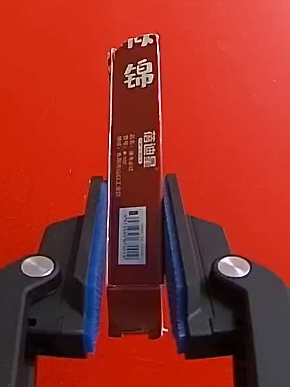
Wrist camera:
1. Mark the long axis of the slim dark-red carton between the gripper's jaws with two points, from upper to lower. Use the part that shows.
x=137, y=33 and x=135, y=339
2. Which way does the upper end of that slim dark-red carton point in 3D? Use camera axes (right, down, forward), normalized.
x=0.00, y=-0.96, z=0.27
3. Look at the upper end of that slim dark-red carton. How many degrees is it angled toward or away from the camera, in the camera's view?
away from the camera by 19°
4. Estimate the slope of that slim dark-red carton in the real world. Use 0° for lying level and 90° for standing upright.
0°
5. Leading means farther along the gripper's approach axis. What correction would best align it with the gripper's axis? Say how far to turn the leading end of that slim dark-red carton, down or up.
turn it down by 45°
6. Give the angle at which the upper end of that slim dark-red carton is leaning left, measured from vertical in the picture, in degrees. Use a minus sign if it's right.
0
